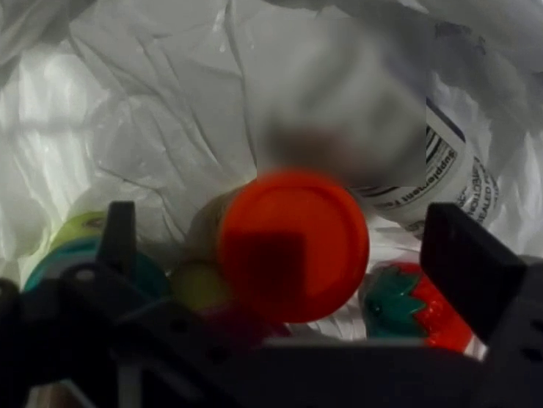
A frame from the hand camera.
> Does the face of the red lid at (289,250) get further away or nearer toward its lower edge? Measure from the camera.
further away
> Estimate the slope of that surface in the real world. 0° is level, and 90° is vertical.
17°
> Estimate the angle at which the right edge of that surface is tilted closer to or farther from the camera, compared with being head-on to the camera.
4° farther
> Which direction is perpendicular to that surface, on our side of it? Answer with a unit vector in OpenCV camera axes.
(0.04, 0.15, -0.99)
